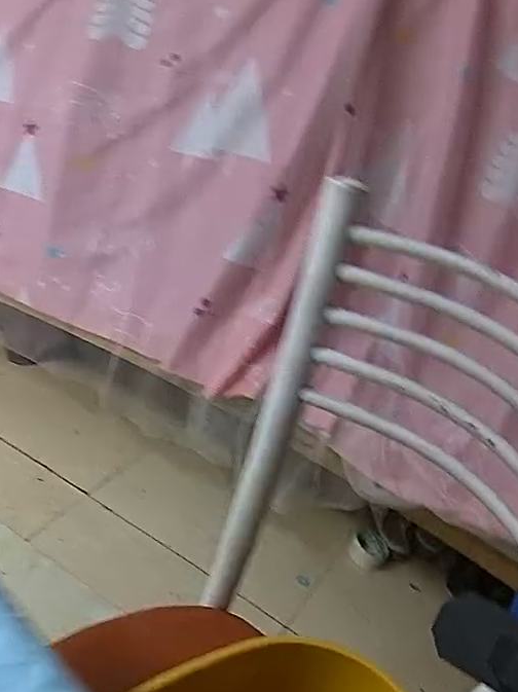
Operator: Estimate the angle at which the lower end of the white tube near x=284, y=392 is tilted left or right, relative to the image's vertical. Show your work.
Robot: Ends: lower x=214, y=607; upper x=340, y=176
Result: left by 16°
